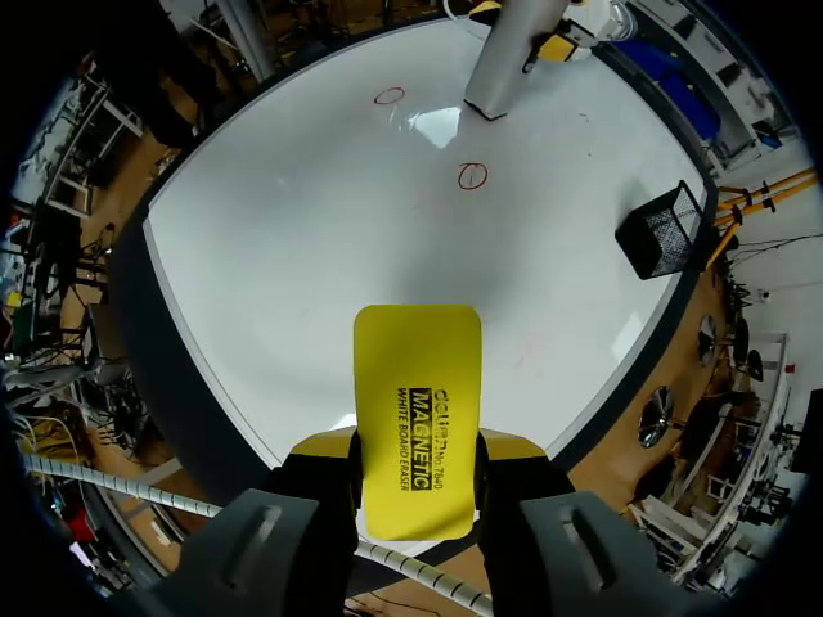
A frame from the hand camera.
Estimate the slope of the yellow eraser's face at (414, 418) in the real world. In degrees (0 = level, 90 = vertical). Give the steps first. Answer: Normal (right, down, forward): x=-0.01, y=-0.14, z=-0.99
Up: x=0.02, y=-0.07, z=-1.00
Result: 4°
